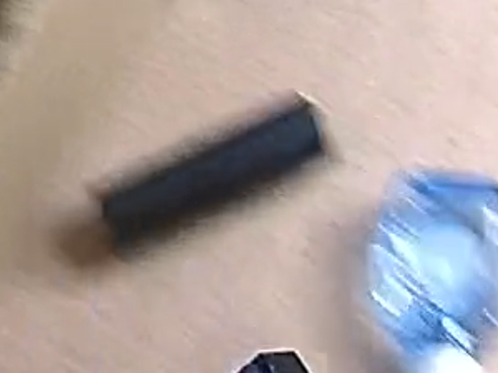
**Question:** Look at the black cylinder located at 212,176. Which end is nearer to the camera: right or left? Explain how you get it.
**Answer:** Ends: left 98,230; right 324,120
Axis, right to left (right, down, forward): x=-0.88, y=0.43, z=-0.23
Result: left

